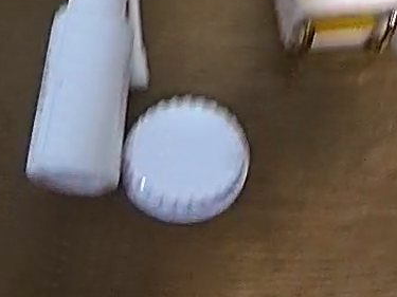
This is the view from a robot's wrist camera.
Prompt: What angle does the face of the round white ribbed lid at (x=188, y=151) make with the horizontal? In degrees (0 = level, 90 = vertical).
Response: 2°

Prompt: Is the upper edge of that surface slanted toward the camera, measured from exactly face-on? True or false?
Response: False

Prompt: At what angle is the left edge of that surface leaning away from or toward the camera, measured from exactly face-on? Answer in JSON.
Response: {"direction": "toward", "degrees": 4}

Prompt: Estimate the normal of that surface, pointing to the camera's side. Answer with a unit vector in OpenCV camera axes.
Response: [0.08, -0.25, -0.96]

